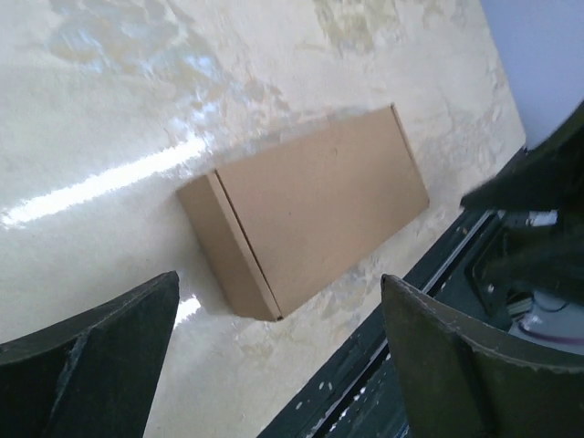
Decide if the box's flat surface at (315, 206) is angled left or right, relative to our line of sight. right
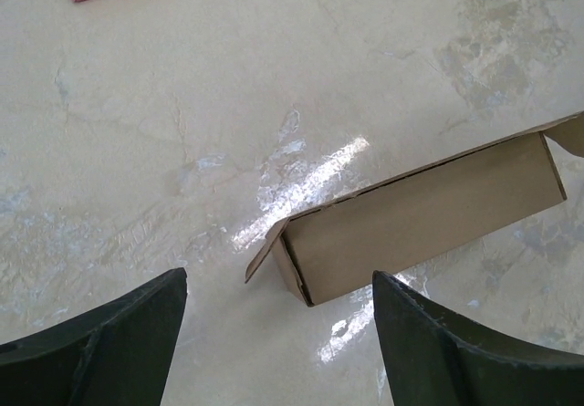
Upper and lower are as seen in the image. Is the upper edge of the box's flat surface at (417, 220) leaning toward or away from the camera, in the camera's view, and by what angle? 2° away
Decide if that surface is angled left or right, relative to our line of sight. right
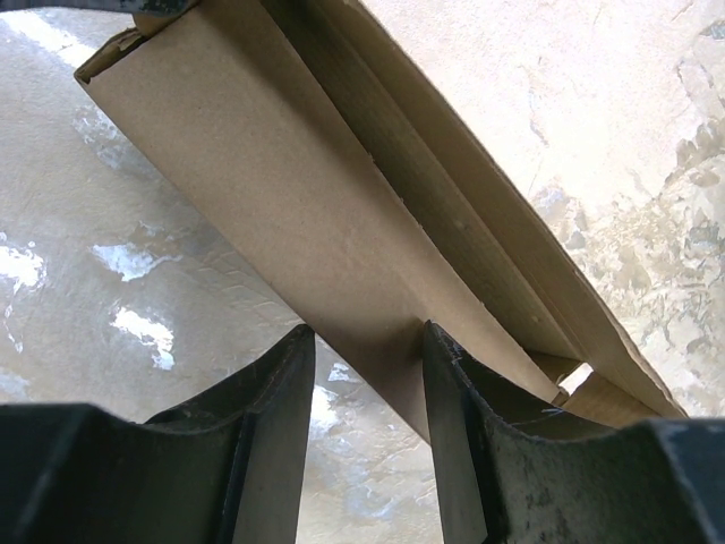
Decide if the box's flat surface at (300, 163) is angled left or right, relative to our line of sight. right
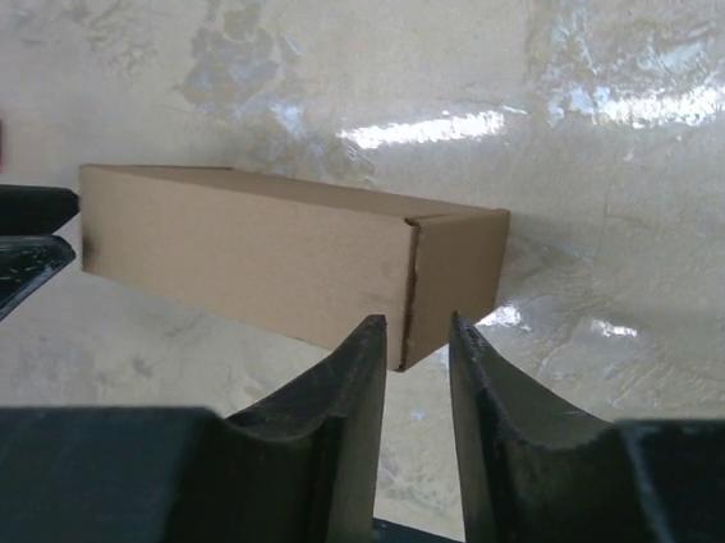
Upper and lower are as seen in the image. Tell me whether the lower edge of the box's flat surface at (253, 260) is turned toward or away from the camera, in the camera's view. away
